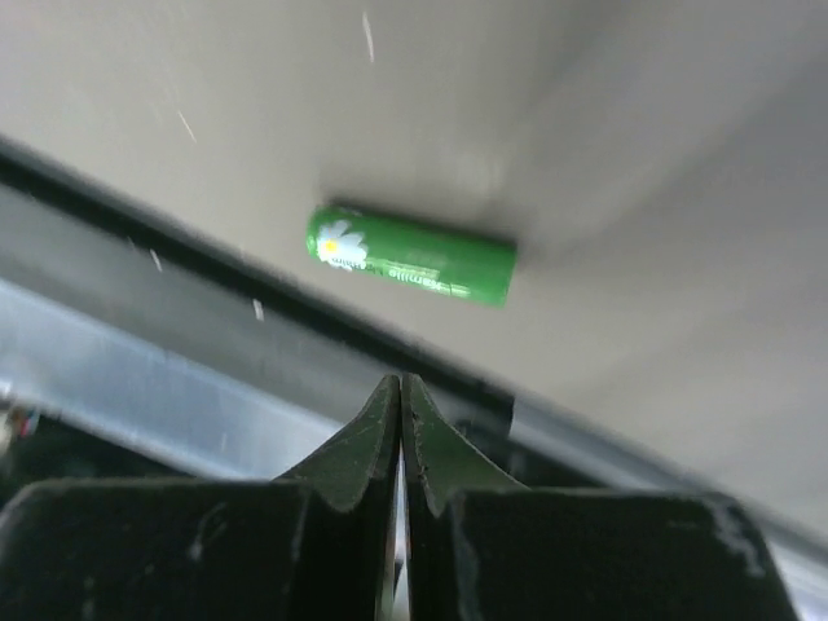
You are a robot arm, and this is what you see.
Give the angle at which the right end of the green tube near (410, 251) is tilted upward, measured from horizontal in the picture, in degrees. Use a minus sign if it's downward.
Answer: -16
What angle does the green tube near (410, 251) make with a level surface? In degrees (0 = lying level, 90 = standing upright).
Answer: 2 deg
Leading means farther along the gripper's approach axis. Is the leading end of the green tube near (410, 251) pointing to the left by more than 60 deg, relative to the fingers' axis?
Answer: yes
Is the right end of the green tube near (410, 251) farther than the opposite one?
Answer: no
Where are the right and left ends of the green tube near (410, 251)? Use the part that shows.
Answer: (510, 280) and (307, 221)
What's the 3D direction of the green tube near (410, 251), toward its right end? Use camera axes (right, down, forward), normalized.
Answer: x=0.95, y=0.29, z=-0.11
